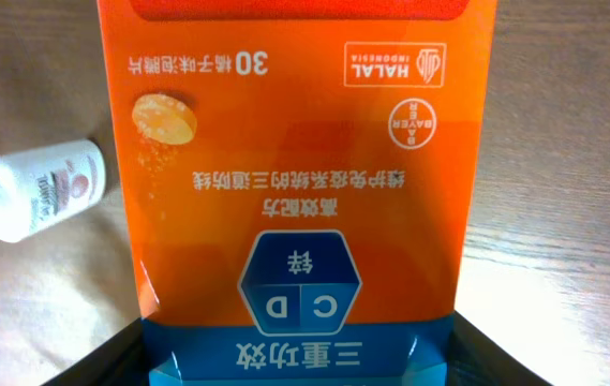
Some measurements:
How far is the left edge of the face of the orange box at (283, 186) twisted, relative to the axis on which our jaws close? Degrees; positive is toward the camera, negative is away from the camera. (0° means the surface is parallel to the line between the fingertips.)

1

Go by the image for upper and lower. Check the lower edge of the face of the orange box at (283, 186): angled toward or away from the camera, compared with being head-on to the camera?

away from the camera

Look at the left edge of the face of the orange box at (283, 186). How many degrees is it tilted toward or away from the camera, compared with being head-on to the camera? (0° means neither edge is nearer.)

0 deg

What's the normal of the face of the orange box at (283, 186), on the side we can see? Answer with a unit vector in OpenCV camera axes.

(0.07, 0.18, -0.98)

